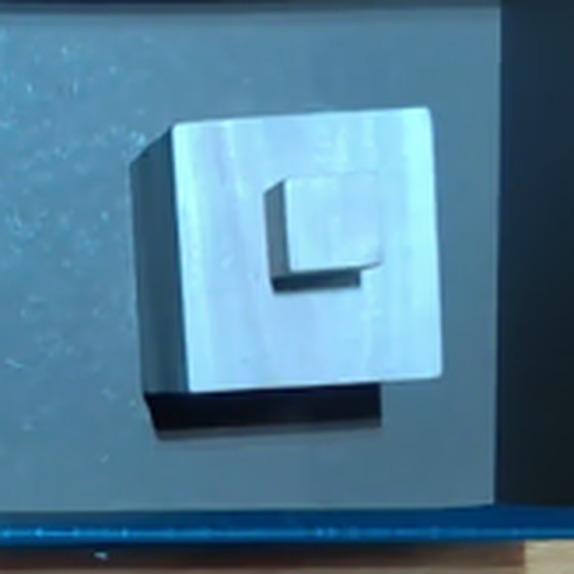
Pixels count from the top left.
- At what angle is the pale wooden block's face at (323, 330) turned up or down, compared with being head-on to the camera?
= Up by 2 degrees.
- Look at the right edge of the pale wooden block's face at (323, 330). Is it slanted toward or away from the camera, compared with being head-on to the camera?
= Away from the camera.
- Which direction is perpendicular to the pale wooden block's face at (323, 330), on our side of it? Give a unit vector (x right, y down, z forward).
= x=0.23, y=-0.05, z=-0.97
